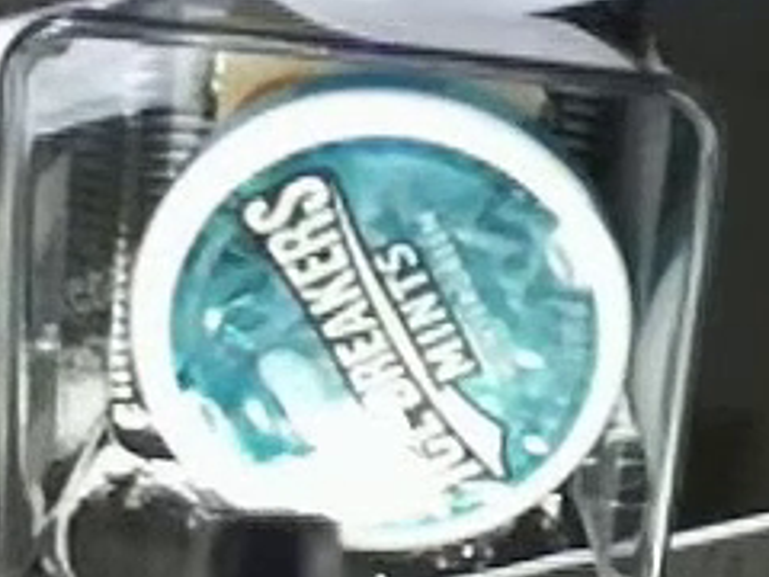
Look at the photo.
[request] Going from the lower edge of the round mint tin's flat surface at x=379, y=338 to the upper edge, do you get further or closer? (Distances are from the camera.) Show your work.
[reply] Normal (right, down, forward): x=-0.02, y=0.30, z=-0.95
Result: Closer
